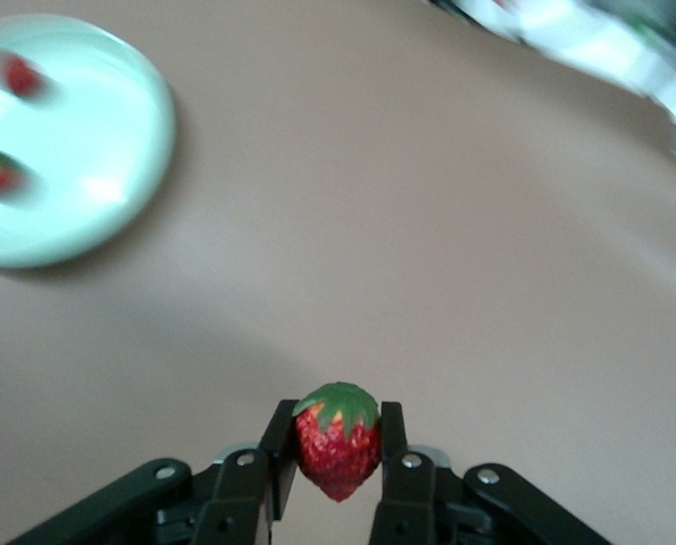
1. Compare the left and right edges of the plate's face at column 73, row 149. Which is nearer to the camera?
Right
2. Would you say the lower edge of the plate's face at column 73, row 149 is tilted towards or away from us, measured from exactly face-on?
Towards
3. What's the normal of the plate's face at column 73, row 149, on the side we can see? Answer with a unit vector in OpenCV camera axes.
x=-0.08, y=-0.26, z=-0.96
